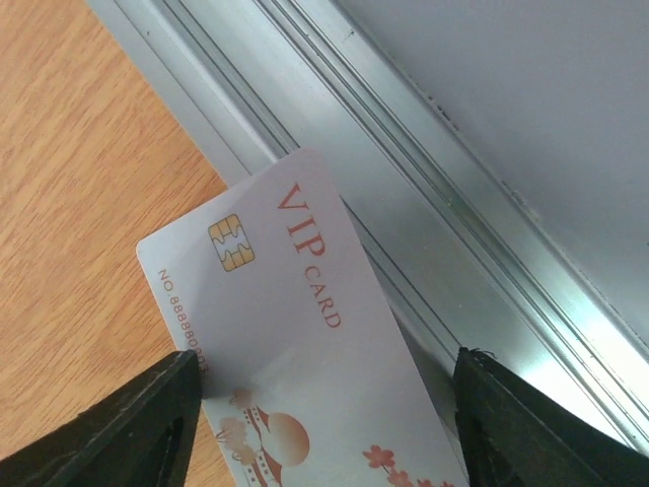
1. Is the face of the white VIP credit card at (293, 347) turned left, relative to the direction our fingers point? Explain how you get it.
Normal (right, down, forward): x=-0.27, y=0.12, z=-0.96
Fingers: x=0.00, y=-0.44, z=0.90
Result: yes
